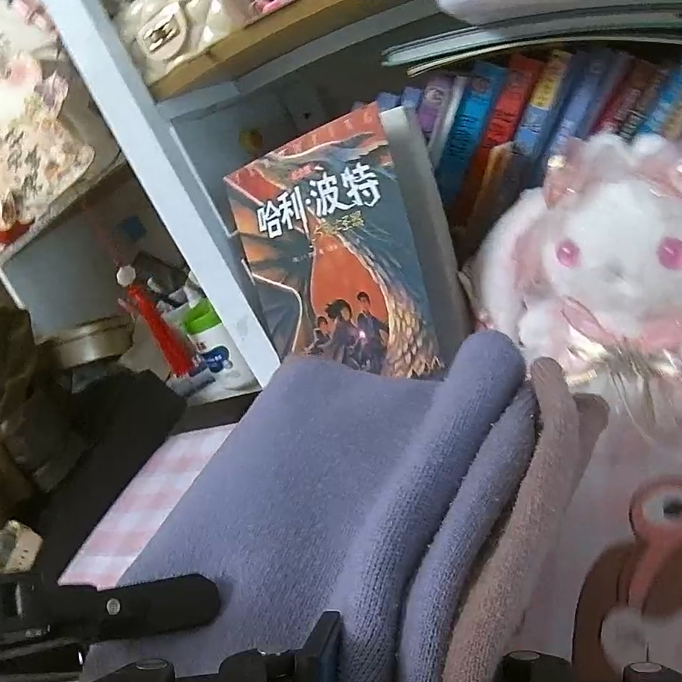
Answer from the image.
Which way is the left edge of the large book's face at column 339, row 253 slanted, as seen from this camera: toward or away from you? Away from me
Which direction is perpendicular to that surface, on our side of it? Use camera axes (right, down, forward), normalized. x=-0.65, y=0.31, z=-0.70
